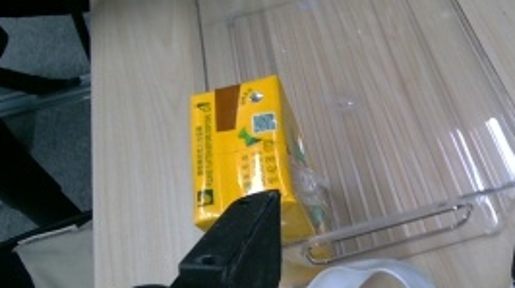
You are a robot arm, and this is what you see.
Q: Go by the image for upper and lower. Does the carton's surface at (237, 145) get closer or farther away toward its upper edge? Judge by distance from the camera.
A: farther away
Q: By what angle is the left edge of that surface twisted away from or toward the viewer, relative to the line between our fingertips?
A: 7 deg away
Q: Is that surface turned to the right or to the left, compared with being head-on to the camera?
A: left
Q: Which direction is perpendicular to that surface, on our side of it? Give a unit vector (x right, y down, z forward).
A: (-0.32, -0.52, -0.79)
